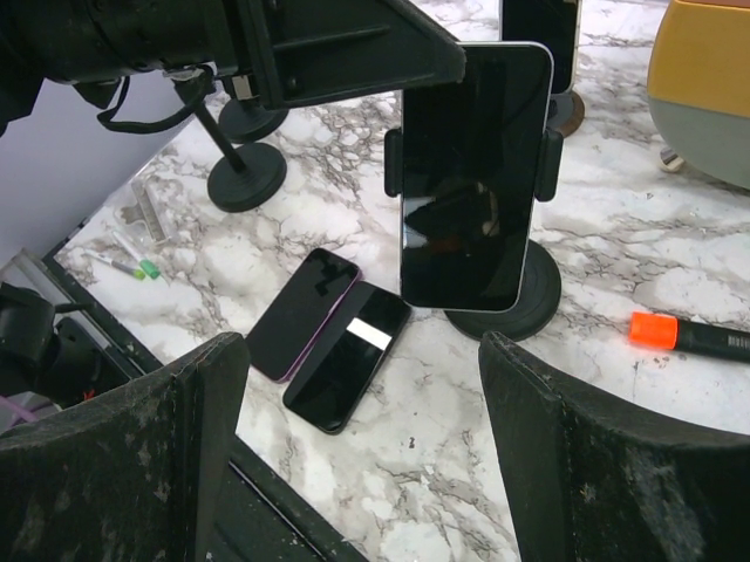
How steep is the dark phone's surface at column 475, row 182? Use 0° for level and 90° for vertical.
57 degrees
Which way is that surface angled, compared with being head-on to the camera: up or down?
down
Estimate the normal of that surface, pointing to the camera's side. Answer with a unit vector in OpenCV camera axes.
[-0.14, 0.46, -0.88]
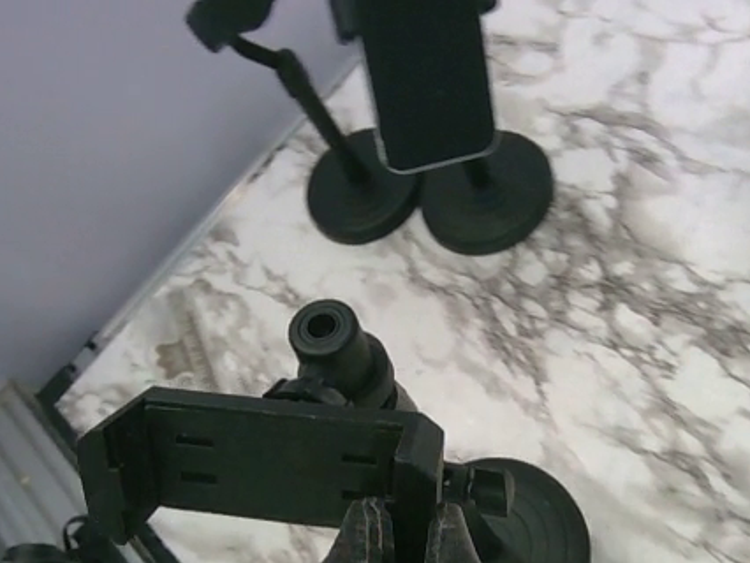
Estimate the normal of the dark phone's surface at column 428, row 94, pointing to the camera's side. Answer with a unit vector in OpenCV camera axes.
[0.19, 0.24, -0.95]
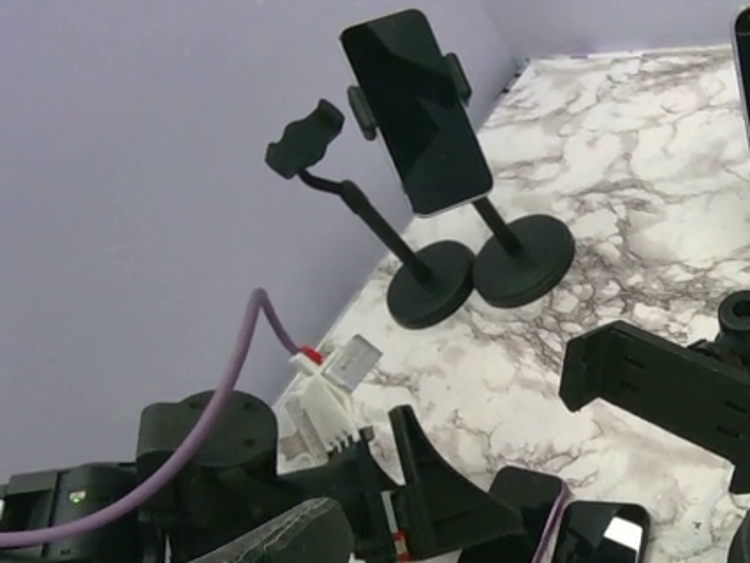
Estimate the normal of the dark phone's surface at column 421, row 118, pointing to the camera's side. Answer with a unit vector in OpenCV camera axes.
[0.02, -0.10, -0.99]
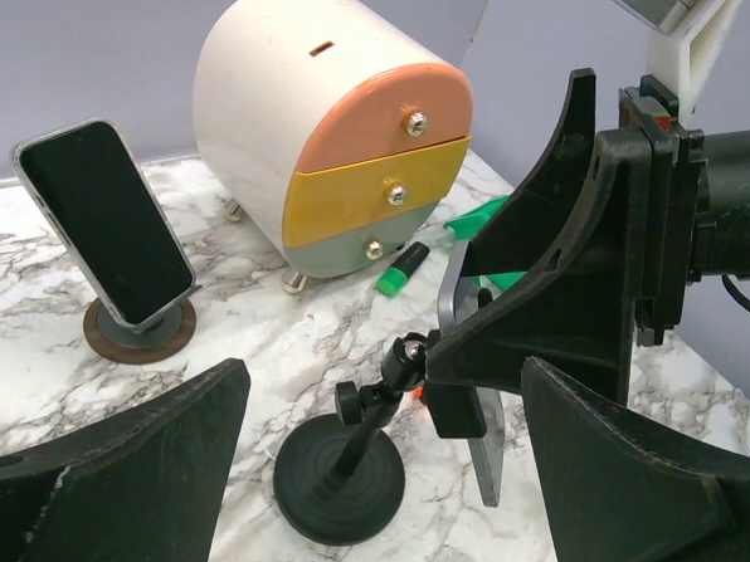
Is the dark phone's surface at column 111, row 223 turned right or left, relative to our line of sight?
right
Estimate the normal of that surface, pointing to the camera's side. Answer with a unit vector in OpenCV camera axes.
[0.82, 0.08, -0.57]
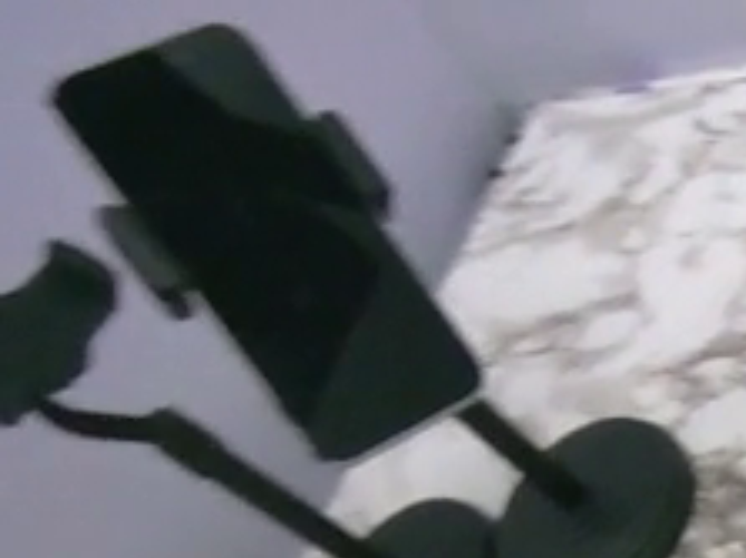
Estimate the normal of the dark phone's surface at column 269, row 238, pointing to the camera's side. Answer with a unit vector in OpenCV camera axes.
[0.05, -0.30, -0.95]
